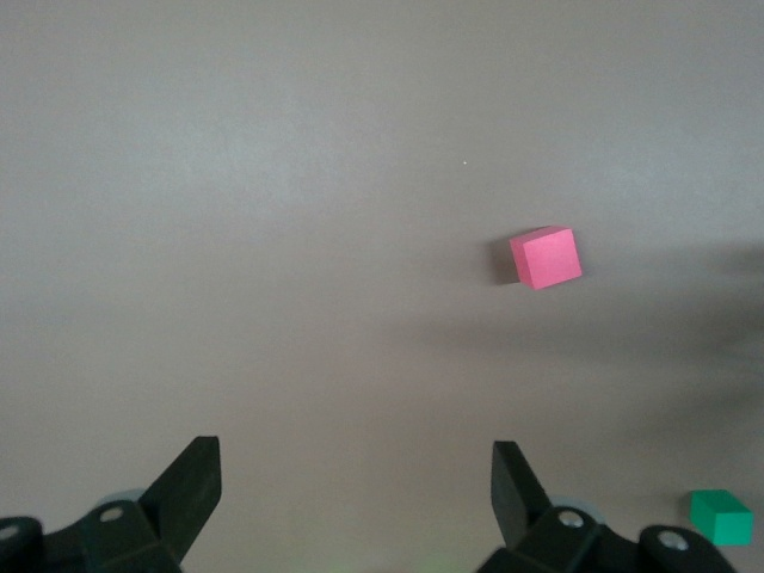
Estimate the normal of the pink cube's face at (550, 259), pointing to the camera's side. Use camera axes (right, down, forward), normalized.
x=-0.01, y=0.17, z=-0.99
